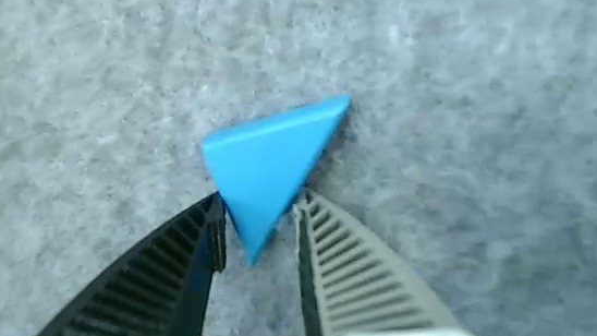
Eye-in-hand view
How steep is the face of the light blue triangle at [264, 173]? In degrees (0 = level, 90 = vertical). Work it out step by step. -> Normal (right, down, forward): [-0.07, 0.40, -0.91]
Up: [-0.04, 0.36, -0.93]
Result: 3°
